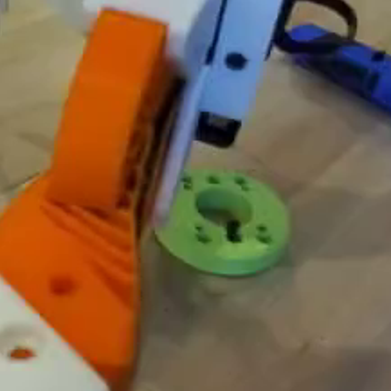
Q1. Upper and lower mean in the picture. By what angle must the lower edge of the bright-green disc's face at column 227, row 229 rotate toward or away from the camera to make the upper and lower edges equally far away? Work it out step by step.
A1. Normal (right, down, forward): (0.19, -0.75, -0.63)
Result: turn it away from the camera by 48 degrees

